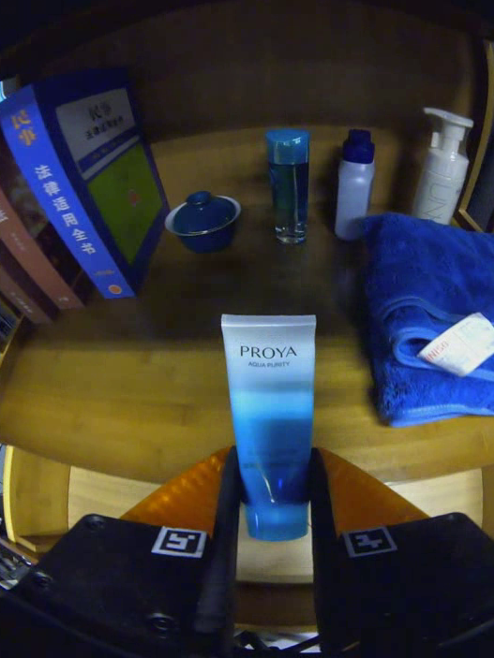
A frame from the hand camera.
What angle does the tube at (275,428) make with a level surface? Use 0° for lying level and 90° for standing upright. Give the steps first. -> Ends: lower (279,540); upper (271,313)
Axis, upper to lower (right, down, forward): (0.04, 0.99, 0.12)
Up: (-0.14, -0.55, -0.82)
Result: 41 degrees
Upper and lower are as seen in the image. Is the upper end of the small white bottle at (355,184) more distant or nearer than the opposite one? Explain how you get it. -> Ends: upper (361,129); lower (346,240)
Axis, lower to upper (right, down, forward): (-0.11, -0.58, -0.81)
Result: Nearer
